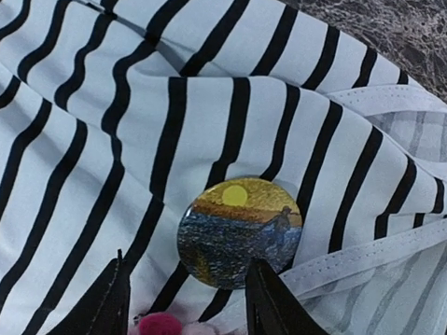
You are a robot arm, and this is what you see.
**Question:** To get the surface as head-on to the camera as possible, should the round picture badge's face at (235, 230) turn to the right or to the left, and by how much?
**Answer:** Turn it to the left by 8°

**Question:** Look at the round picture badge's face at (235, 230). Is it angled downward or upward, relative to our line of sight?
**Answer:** Downward

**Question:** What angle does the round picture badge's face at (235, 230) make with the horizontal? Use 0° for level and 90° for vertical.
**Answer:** 8°

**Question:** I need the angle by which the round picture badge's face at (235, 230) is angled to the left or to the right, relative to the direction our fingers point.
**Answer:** 0°

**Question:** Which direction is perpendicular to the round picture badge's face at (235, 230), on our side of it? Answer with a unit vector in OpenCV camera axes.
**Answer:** (0.10, 0.20, -0.98)

